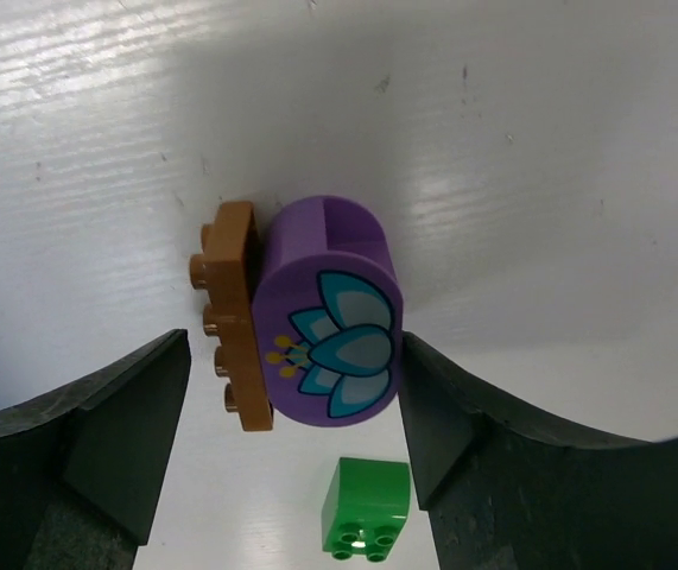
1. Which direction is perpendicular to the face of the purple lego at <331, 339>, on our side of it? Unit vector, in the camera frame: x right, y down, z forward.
x=0.07, y=0.55, z=-0.83
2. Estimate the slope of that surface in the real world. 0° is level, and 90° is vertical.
2 deg
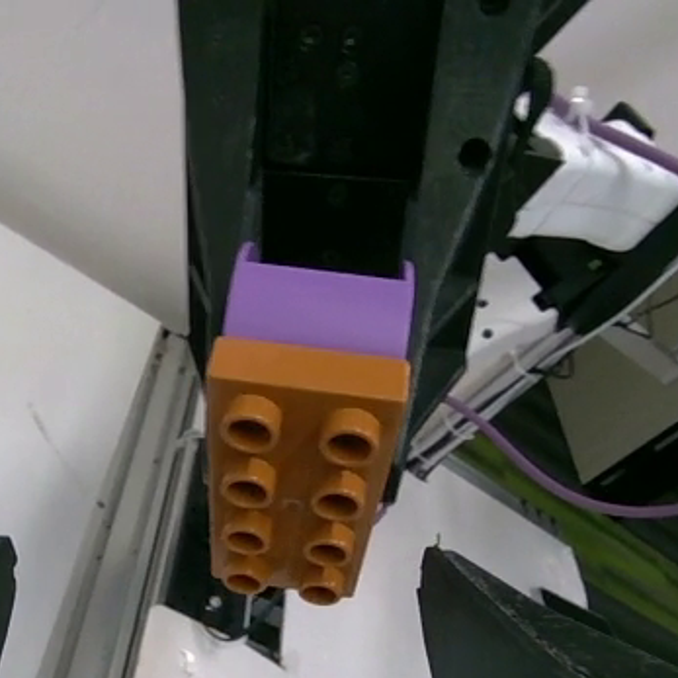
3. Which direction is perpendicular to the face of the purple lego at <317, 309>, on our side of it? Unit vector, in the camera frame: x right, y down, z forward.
x=0.07, y=-0.49, z=-0.87
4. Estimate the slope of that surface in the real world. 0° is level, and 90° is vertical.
43 deg
